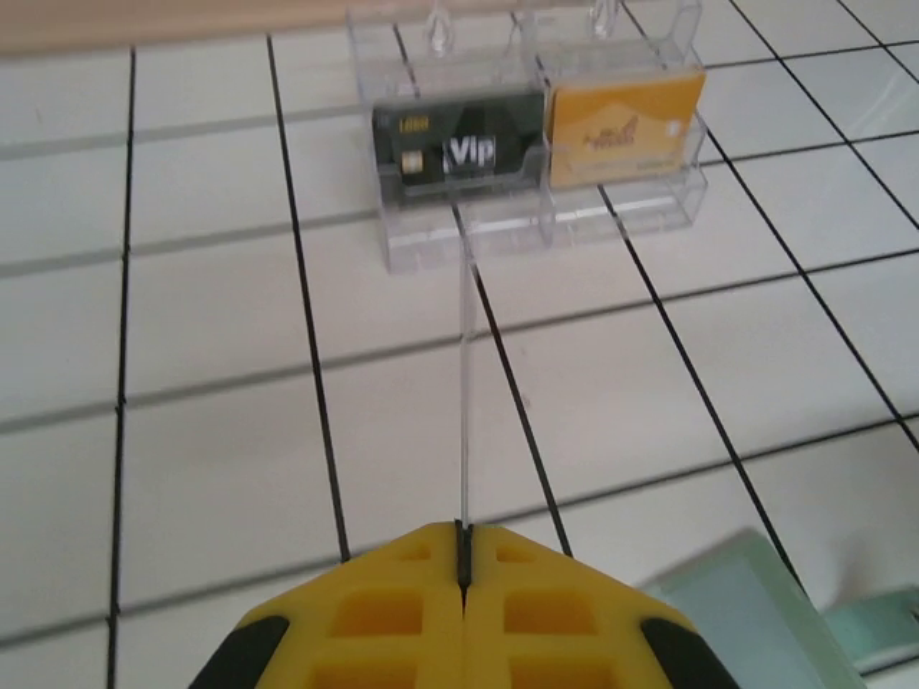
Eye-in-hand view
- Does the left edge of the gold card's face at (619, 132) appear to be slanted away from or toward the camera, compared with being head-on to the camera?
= Toward.
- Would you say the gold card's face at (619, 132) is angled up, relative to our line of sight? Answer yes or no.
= No.
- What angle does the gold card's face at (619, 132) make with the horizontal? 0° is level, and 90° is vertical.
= 64 deg.
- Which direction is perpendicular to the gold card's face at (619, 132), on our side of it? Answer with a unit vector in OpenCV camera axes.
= x=0.22, y=0.55, z=-0.80
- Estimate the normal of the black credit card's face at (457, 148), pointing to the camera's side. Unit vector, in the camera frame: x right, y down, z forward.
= x=0.23, y=0.57, z=-0.79
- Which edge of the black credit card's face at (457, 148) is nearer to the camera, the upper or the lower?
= Upper.
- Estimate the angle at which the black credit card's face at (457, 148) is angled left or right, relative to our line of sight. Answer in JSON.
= {"direction": "right", "degrees": 14}
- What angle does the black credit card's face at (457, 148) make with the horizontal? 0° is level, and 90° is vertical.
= 66 deg.
